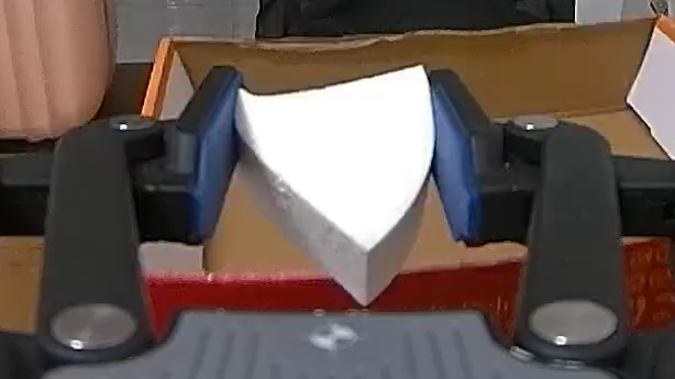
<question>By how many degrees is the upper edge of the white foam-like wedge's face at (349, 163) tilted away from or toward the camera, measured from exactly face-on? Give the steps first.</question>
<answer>Normal (right, down, forward): x=0.00, y=-0.50, z=-0.86
Result: away from the camera by 32 degrees</answer>
